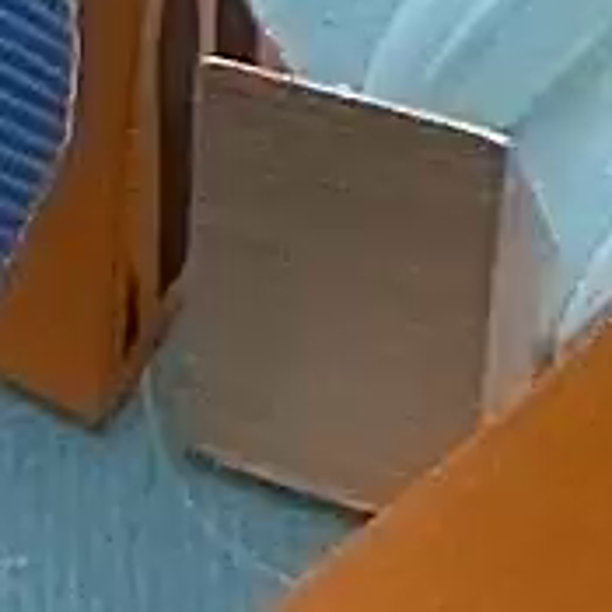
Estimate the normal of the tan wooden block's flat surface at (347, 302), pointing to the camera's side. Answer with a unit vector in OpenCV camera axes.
[-0.45, 0.26, -0.86]

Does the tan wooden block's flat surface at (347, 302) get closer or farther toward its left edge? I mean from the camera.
Farther

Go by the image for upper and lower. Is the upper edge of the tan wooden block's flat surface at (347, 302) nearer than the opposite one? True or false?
True

